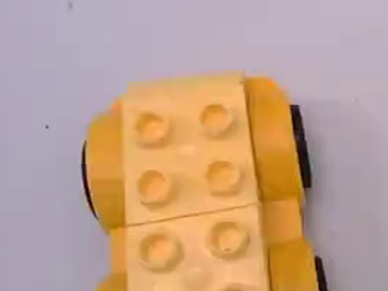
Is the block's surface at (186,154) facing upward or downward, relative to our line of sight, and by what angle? 24 deg up.
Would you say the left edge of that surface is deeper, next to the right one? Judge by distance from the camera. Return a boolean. True
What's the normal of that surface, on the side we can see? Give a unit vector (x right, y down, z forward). (-0.19, -0.41, -0.89)
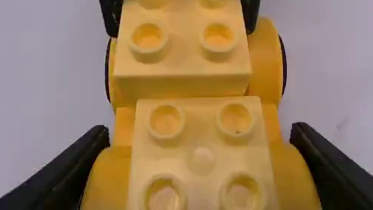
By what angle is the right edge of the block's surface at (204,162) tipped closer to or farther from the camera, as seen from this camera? 3 deg farther.
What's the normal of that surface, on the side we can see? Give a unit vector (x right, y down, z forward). (0.00, -0.41, -0.91)
